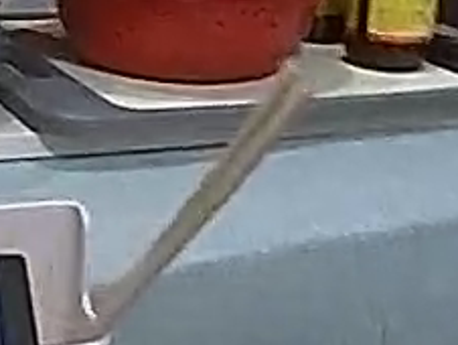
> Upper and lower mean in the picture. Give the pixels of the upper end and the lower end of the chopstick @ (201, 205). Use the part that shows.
(306, 74) and (93, 333)
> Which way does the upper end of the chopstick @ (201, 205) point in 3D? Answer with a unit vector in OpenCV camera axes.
(0.59, -0.72, -0.37)
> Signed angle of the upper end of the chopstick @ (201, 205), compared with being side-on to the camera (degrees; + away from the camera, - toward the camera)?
-24
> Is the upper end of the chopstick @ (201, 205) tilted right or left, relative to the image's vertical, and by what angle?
Right by 40 deg
